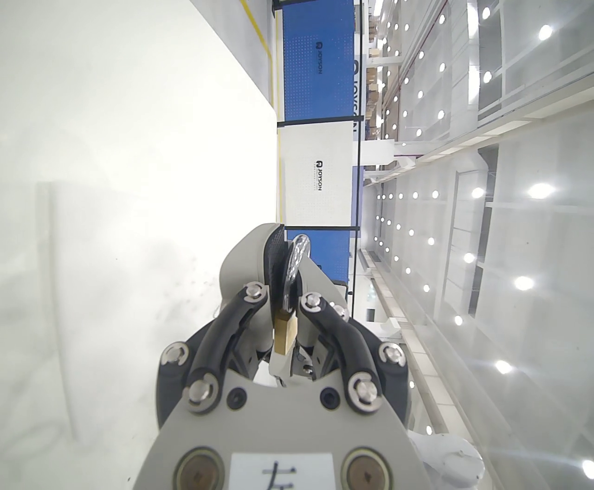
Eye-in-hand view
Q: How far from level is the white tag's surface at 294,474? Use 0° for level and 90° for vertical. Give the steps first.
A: Normal (right, down, forward): x=0.04, y=-0.84, z=-0.55
Up: x=0.99, y=0.08, z=-0.14
Result: 87°.
